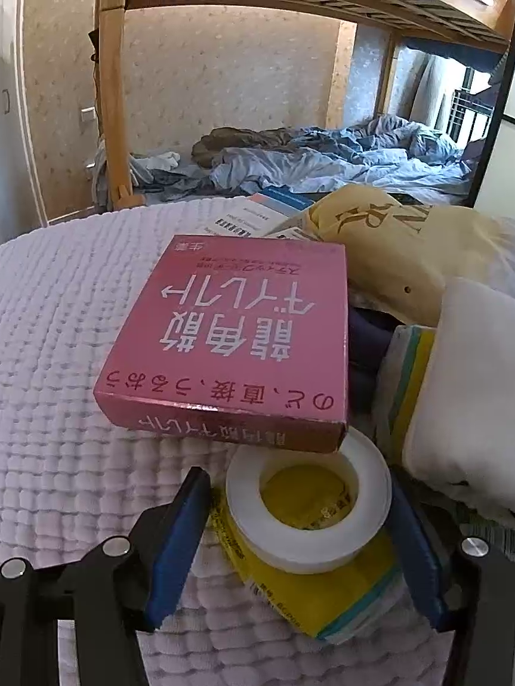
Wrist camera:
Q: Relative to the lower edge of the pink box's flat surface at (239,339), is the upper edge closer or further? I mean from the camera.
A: Further
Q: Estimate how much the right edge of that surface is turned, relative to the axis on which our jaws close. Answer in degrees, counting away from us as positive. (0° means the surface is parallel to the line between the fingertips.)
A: 1
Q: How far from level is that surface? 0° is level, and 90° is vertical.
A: 3 degrees
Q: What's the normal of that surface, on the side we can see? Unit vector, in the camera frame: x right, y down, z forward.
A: (-0.03, -0.69, -0.73)
